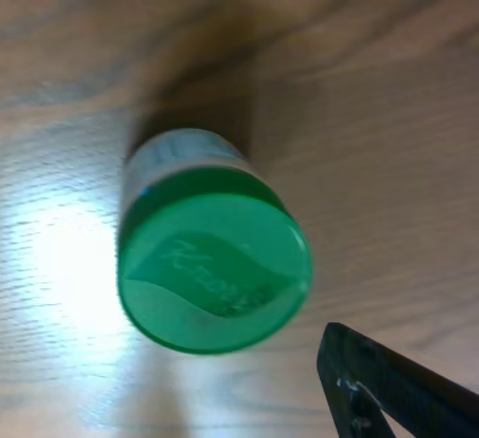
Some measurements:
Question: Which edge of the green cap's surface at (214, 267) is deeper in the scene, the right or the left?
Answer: Right

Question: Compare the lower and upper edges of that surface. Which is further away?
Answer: Lower

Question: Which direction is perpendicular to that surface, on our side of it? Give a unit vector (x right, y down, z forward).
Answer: [0.22, 0.40, -0.89]

